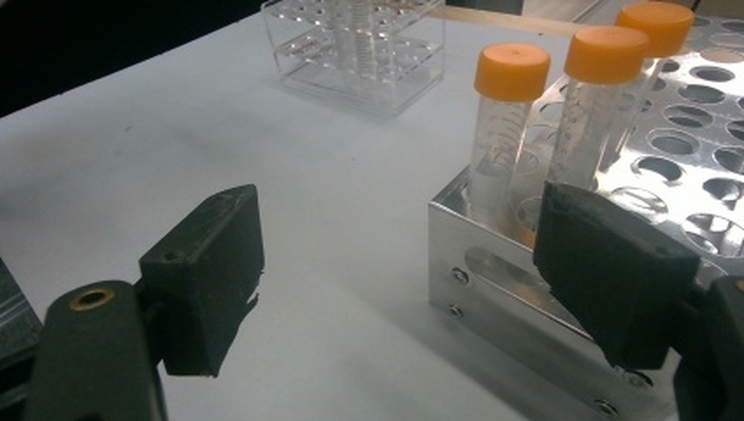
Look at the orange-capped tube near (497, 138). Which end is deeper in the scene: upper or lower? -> lower
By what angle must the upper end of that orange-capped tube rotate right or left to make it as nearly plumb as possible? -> turn it 3 deg left
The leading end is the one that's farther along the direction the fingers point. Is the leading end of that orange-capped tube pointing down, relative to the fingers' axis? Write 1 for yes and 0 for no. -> 1
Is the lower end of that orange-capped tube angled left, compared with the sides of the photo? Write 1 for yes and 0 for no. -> 1
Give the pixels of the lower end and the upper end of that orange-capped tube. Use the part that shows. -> (479, 223) and (518, 44)
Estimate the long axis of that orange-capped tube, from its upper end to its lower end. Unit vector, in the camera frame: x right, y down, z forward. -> x=0.04, y=0.71, z=0.70
